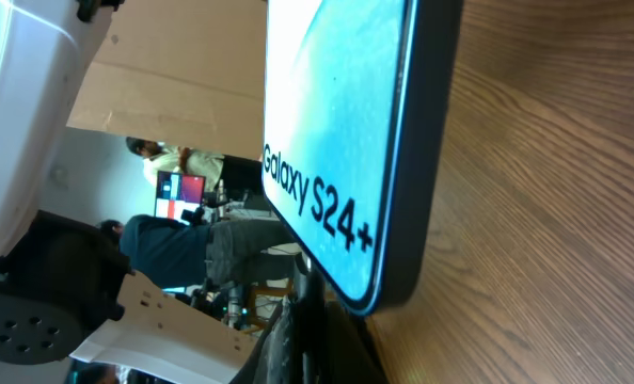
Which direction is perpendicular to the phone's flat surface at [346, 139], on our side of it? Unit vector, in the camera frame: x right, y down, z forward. [-0.93, 0.00, -0.37]
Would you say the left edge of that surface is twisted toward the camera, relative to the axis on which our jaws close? No.
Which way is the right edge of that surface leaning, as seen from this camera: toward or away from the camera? Toward.
